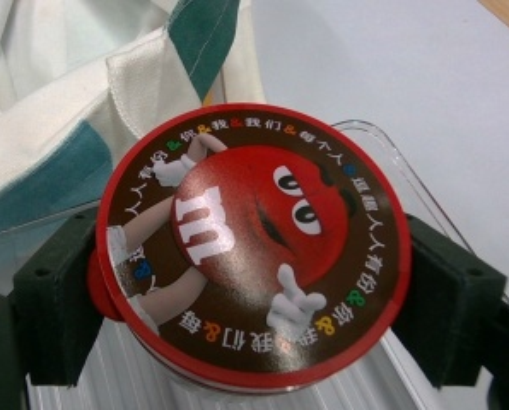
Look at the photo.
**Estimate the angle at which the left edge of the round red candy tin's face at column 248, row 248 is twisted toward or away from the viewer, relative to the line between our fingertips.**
toward by 1°

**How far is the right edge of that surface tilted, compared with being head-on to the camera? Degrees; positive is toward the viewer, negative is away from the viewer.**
-8

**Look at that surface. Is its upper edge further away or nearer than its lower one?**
further away

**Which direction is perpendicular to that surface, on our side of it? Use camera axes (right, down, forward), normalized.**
[0.14, -0.44, -0.89]

